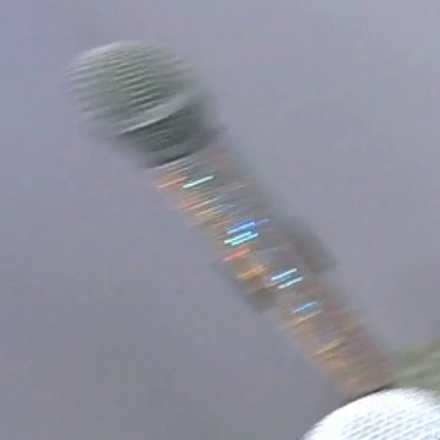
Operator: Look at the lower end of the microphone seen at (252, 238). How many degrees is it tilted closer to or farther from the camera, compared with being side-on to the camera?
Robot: 31 deg farther from the camera
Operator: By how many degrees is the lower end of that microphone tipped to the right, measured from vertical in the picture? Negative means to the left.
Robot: 39
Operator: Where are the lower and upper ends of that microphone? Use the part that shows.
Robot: (376, 394) and (98, 46)
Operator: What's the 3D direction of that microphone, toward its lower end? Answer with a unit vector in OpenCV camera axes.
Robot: (0.50, 0.73, 0.46)
